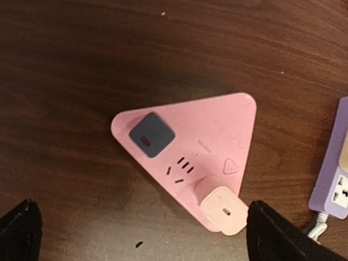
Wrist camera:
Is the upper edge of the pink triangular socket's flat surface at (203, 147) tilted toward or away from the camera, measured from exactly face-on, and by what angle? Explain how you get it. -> Normal (right, down, forward): (0.06, 0.05, -1.00)
Result: 7 deg toward
